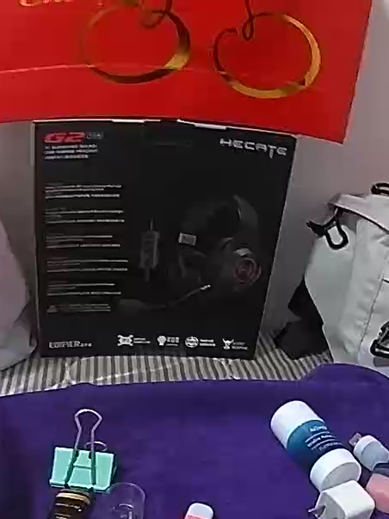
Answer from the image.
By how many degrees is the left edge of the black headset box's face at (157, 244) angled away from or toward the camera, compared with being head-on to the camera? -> toward the camera by 5 degrees
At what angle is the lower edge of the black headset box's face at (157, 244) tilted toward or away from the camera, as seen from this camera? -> away from the camera by 18 degrees
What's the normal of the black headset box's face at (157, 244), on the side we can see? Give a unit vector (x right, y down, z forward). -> [0.14, 0.33, -0.93]
